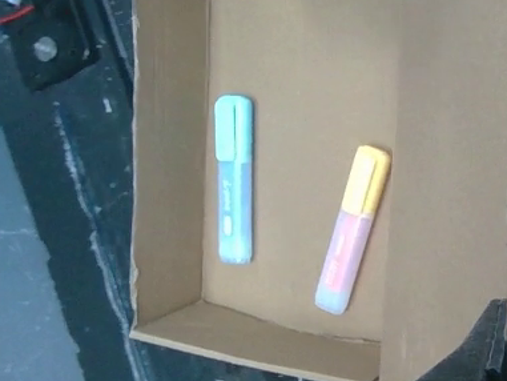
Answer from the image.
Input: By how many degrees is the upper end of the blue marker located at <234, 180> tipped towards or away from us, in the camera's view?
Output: 5° towards us.
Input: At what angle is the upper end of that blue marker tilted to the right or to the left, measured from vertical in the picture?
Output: 0°.
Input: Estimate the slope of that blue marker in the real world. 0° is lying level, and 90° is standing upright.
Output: 8°.
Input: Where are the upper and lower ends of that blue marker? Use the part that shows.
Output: <234, 95> and <234, 263>
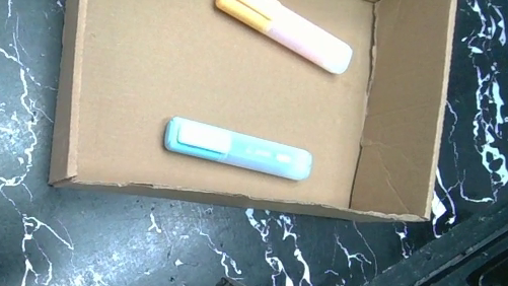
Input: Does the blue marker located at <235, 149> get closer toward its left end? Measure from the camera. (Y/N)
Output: Y
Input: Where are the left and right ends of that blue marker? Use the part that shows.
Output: <164, 130> and <311, 169>
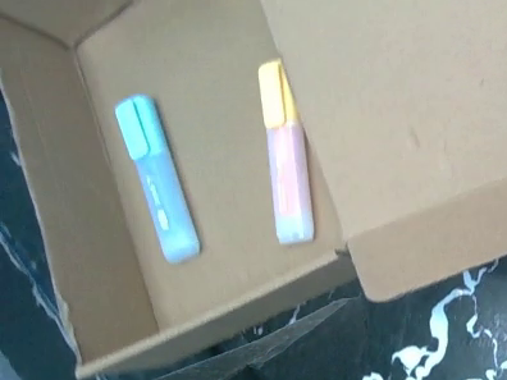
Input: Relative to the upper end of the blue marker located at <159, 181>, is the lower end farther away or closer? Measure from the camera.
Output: Closer.
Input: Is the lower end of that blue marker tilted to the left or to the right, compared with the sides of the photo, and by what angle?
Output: 19° to the right.
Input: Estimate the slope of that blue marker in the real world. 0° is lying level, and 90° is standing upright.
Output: 2°.
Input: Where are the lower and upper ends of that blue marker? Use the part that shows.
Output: <186, 260> and <130, 96>
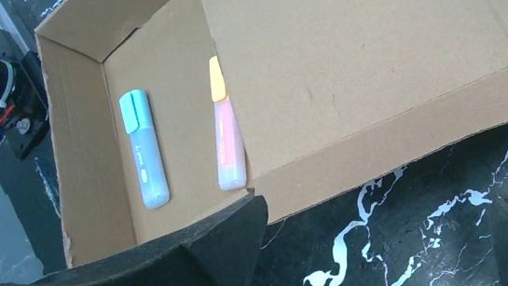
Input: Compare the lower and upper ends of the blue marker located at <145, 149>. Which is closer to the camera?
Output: The lower end.
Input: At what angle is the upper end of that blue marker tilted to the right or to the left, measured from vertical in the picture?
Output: 13° to the left.
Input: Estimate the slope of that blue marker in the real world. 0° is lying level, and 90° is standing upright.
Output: 2°.
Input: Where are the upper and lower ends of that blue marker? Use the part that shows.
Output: <132, 90> and <158, 207>
